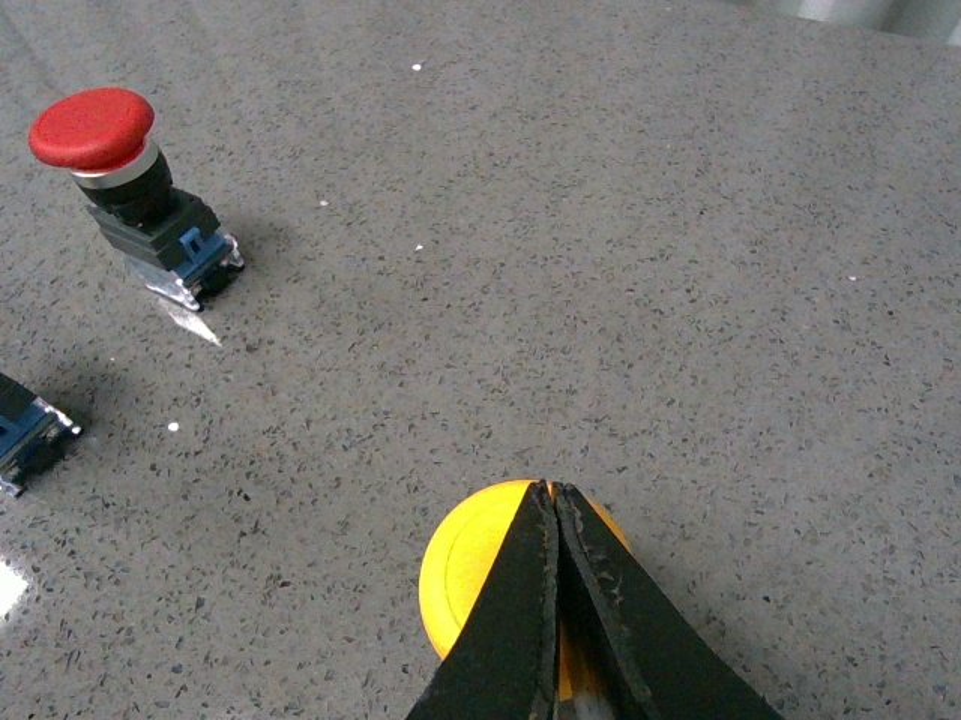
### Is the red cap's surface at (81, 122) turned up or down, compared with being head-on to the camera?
Up

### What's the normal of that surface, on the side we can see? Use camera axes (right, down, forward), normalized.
[-0.02, -0.54, -0.84]

